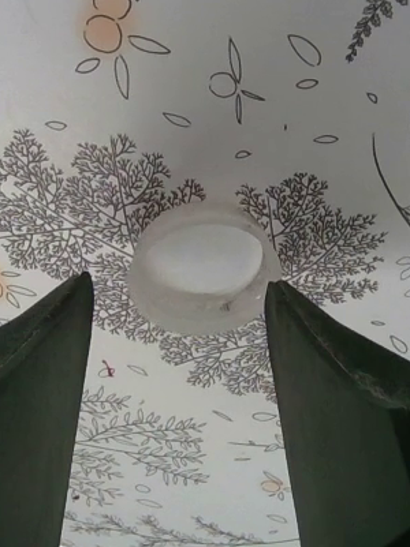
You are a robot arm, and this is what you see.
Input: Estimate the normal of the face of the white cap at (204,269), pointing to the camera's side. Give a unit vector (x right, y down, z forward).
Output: x=-0.08, y=0.62, z=-0.78
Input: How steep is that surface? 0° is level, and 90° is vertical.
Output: 2°
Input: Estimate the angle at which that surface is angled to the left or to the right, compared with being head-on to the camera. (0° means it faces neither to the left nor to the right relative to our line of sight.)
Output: Left by 6°
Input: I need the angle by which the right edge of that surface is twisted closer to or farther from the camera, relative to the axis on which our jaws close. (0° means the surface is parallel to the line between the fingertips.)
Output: Closer by 6°
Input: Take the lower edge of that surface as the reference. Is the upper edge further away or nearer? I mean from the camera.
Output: Nearer
